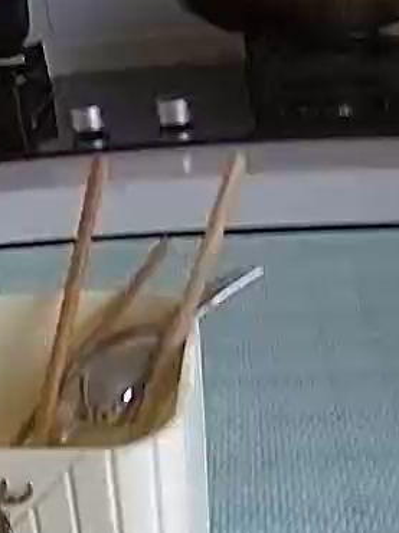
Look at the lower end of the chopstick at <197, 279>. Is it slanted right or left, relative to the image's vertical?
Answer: Left
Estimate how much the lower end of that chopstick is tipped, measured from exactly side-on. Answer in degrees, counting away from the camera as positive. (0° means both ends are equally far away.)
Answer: -3
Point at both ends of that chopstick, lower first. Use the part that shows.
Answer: <148, 406> and <242, 152>
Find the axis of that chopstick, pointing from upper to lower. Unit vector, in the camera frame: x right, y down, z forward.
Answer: [-0.36, 0.93, -0.06]
